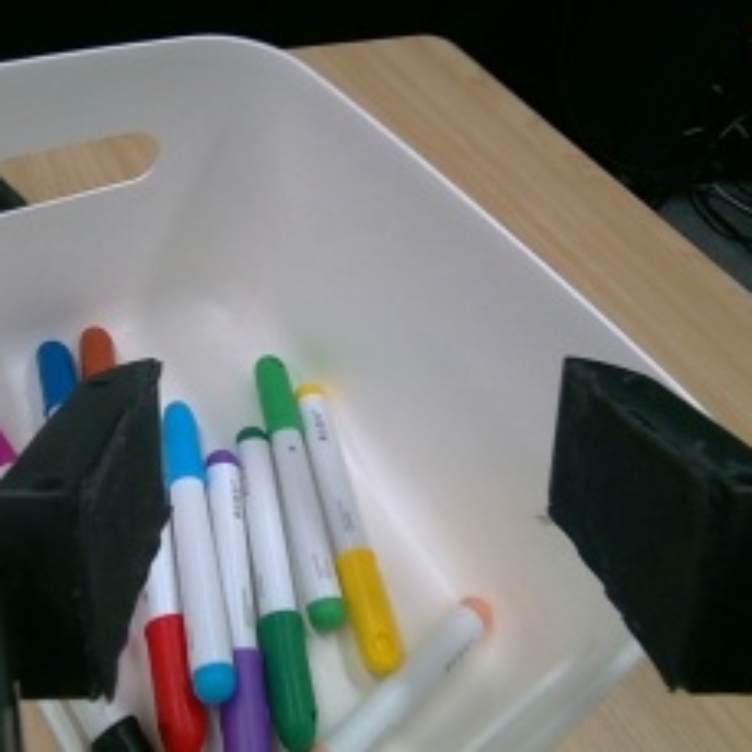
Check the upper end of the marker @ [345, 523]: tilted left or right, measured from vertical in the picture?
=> left
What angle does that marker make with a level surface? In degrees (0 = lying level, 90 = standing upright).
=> 2°
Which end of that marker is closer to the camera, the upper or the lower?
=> lower
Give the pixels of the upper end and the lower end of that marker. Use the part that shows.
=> [305, 385] and [389, 673]
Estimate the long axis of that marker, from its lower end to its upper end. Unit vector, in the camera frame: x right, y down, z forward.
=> (-0.28, -0.76, 0.59)
